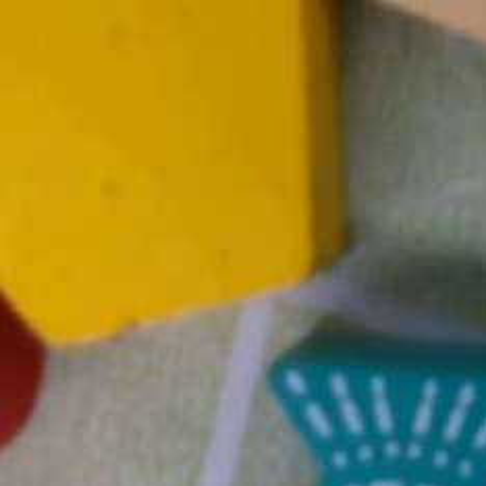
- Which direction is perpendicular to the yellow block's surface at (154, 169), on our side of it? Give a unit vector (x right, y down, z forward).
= x=-0.21, y=0.19, z=-0.96
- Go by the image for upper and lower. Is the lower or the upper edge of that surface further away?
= The lower edge
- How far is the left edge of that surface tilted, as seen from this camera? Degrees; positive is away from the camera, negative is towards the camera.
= 16
